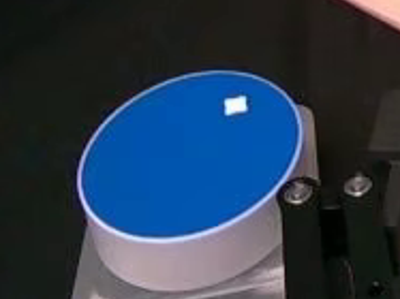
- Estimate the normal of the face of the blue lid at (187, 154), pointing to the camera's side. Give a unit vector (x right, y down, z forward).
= [-0.18, -0.64, -0.74]
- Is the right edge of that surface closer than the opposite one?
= Yep.
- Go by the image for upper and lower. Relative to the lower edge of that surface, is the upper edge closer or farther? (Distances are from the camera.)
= Farther.
